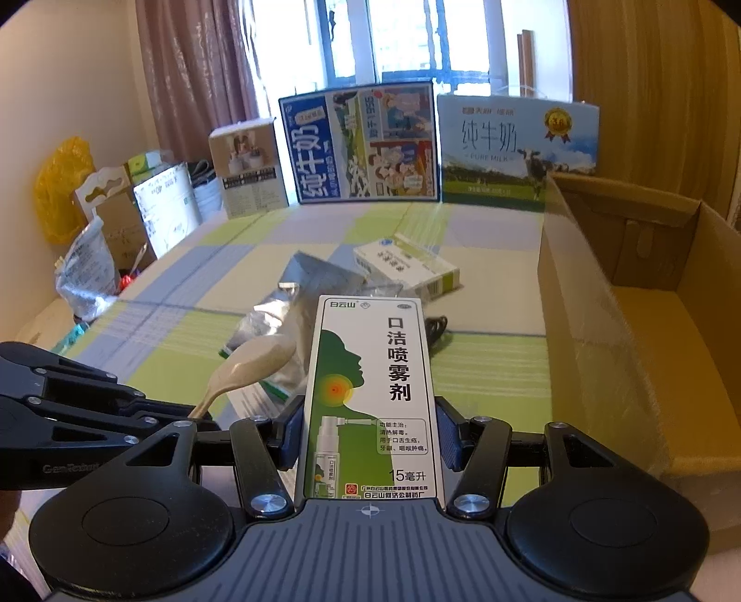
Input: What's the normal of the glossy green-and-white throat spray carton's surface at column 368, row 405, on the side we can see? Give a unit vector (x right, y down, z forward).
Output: (0.02, -0.74, -0.67)
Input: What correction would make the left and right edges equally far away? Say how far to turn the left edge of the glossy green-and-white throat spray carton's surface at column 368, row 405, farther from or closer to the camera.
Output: turn it farther from the camera by 1°
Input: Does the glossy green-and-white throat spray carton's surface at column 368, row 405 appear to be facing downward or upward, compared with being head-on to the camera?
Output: up
